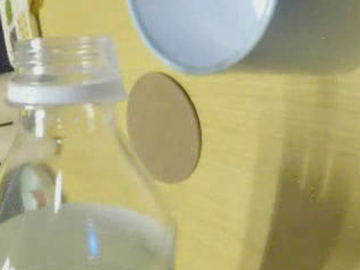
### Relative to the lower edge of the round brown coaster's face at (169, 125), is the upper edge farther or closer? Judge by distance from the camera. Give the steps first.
Normal (right, down, forward): (-0.78, 0.19, -0.59)
Result: Closer

